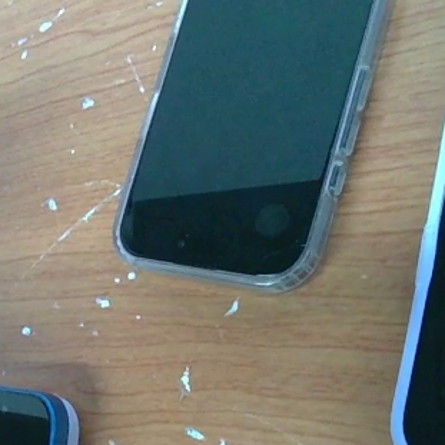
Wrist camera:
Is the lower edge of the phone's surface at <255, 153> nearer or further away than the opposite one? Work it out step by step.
Normal (right, down, forward): x=-0.42, y=-0.36, z=-0.83
Result: nearer
